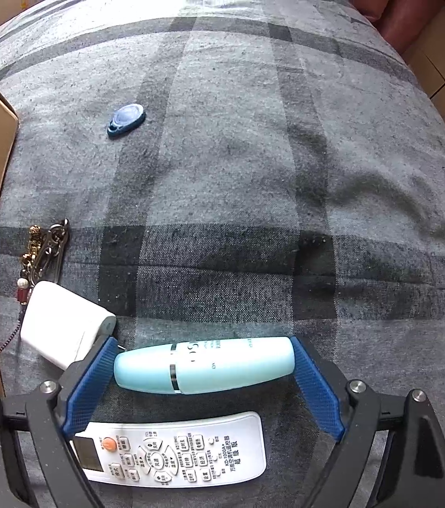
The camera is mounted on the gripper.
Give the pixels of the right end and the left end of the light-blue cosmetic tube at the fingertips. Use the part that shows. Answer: <295, 355> and <112, 370>
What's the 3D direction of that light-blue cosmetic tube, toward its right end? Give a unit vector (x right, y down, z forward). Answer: (0.99, -0.09, 0.07)
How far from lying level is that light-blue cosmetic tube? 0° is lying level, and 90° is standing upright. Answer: 0°
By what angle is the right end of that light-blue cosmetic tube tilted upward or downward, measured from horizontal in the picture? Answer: up by 5°
